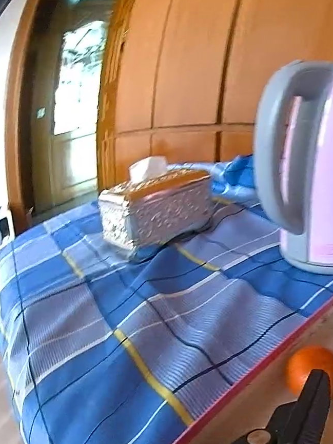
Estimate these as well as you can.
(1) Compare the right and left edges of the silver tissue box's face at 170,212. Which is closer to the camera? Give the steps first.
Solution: Normal (right, down, forward): x=0.56, y=0.15, z=-0.81
Result: Left.
